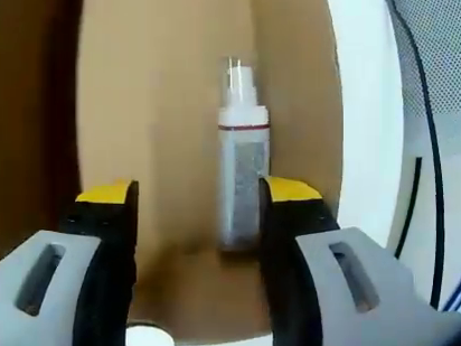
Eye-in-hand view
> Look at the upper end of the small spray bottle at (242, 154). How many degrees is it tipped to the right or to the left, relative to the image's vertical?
Right by 1 degree
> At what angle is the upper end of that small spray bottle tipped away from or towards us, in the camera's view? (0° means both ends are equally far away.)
Towards by 8 degrees
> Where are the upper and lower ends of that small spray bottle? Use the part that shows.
(241, 57) and (236, 250)
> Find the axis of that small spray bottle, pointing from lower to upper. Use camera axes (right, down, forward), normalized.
(0.02, -0.98, -0.19)
